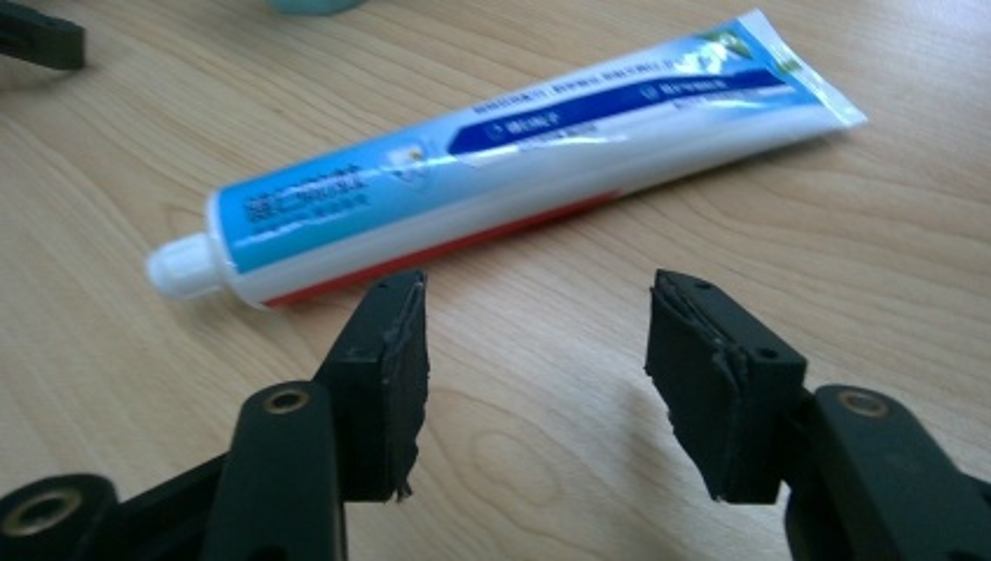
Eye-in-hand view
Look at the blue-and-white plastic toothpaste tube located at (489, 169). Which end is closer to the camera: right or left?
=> the left end
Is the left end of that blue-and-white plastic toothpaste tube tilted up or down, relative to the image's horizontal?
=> down
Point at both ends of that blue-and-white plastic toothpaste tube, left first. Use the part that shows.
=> (154, 285) and (855, 45)
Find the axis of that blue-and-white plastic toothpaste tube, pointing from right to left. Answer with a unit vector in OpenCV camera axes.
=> [-0.93, 0.35, -0.13]
